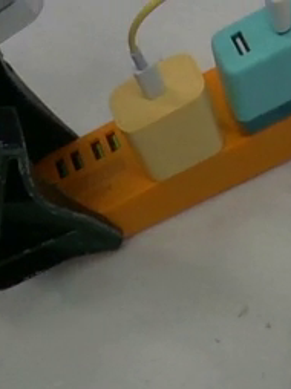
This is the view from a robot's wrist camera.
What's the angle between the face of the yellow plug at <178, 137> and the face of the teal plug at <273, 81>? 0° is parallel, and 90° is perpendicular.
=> 4°
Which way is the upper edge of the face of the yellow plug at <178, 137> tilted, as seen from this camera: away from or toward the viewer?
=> toward
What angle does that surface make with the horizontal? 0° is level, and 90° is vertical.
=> 83°
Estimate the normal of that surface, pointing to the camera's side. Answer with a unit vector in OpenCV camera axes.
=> (0.29, 0.75, -0.59)
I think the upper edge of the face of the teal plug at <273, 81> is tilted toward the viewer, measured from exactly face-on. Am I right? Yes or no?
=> yes
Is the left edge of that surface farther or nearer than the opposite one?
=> nearer
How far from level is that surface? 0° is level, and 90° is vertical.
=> 80°
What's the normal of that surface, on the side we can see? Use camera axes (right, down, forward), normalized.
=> (0.25, 0.73, -0.63)
